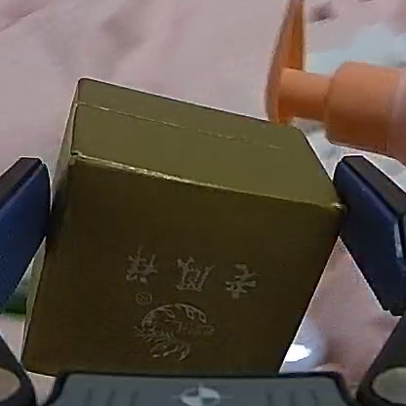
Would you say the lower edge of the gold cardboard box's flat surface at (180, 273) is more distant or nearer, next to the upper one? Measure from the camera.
More distant.
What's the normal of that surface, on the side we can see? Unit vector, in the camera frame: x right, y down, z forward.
(0.05, 0.47, -0.88)
